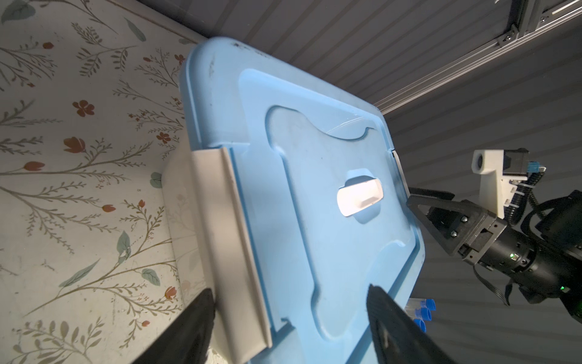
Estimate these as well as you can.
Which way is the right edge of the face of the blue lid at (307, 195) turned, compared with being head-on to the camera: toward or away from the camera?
away from the camera

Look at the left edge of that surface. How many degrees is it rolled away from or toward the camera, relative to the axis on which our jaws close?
toward the camera by 45 degrees

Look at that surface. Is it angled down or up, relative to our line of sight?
up

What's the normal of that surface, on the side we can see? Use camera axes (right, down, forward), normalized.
(0.71, -0.24, -0.66)

